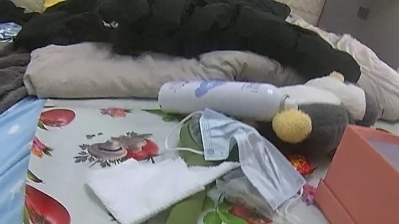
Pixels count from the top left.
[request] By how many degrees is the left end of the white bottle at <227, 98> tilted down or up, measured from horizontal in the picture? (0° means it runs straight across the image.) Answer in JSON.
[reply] {"direction": "up", "degrees": 3}
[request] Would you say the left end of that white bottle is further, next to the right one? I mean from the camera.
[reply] Yes.
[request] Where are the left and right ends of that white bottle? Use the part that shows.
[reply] <158, 97> and <296, 105>
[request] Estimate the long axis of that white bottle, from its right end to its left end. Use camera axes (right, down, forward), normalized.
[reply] (-0.85, -0.05, 0.53)
